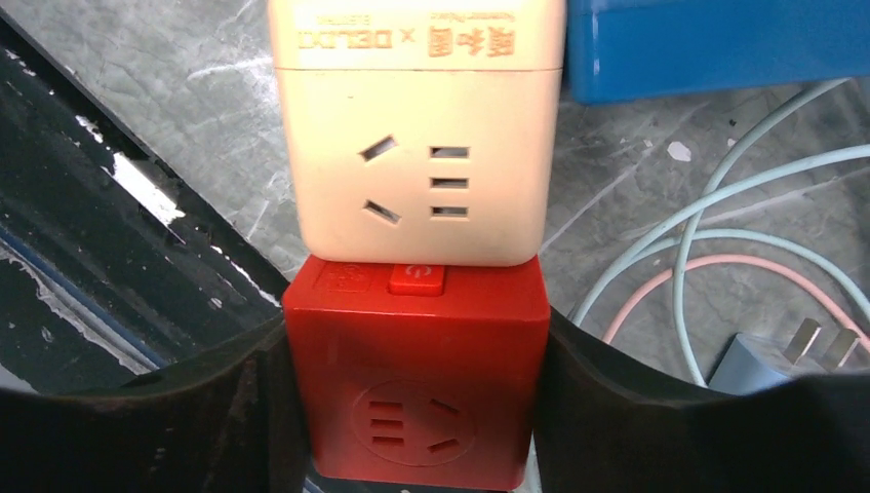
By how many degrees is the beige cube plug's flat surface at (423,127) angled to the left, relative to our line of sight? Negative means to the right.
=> 6
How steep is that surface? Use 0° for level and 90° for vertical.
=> 8 degrees
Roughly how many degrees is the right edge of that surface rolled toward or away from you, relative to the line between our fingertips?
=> toward by 3 degrees
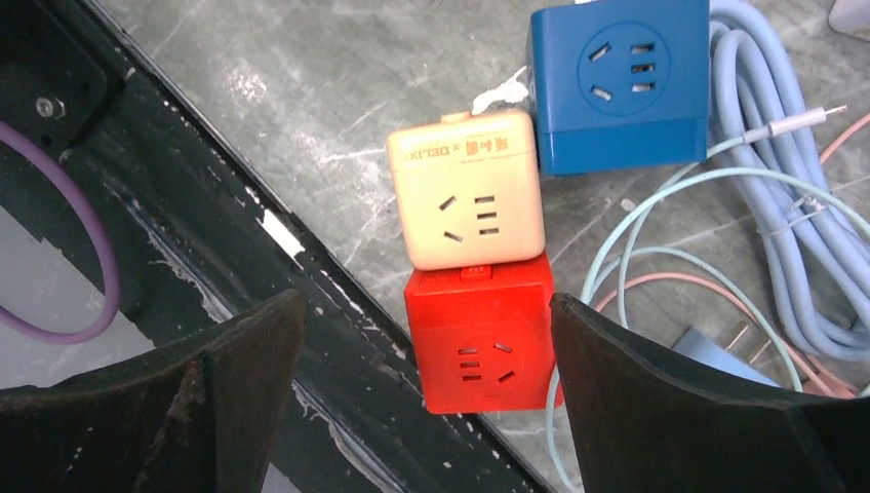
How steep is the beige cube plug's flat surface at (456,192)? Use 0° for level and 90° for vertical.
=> 6 degrees
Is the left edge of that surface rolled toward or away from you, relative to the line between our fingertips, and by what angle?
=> away by 7 degrees
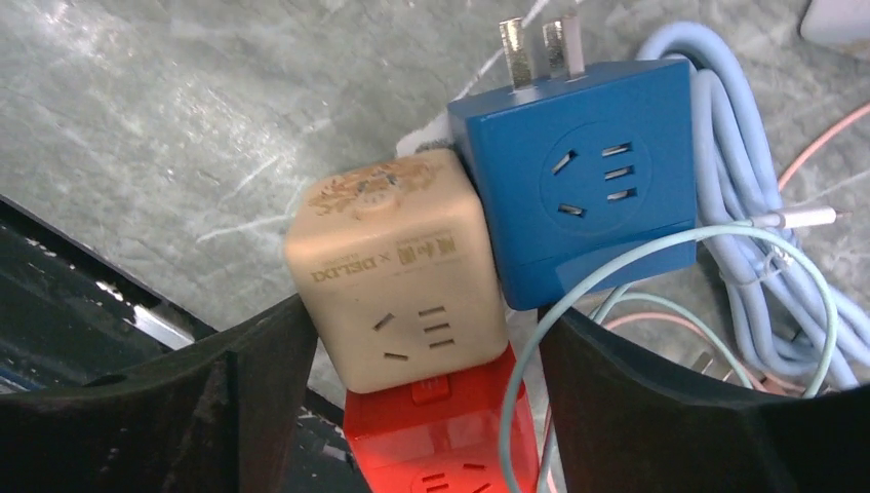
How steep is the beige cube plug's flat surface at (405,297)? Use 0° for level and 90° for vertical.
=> 7 degrees
